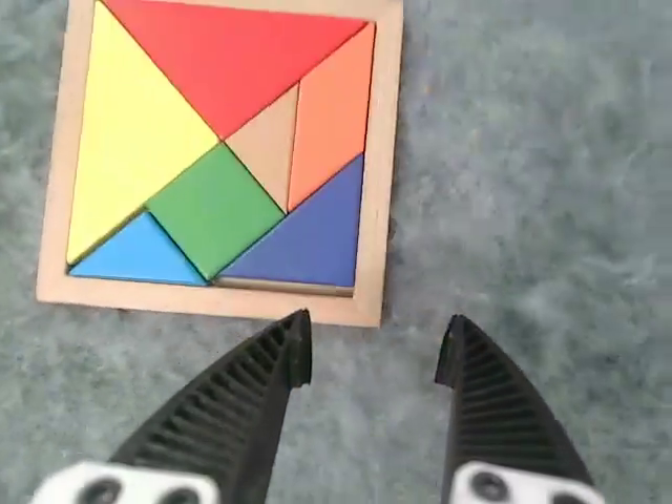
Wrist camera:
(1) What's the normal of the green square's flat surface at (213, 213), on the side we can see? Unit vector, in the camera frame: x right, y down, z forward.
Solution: (0.01, -0.07, -1.00)
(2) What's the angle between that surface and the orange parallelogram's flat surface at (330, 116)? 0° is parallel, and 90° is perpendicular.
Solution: 1°.
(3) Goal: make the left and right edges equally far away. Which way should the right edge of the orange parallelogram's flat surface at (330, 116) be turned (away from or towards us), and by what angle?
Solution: 0°.
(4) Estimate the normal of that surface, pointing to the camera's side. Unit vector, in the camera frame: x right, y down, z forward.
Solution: (0.01, -0.05, -1.00)
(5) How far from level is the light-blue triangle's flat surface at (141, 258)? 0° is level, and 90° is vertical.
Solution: 1°.
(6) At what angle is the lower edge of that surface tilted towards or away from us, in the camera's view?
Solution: 4° towards us.
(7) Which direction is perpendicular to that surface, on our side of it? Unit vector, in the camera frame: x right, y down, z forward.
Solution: (-0.01, -0.07, -1.00)
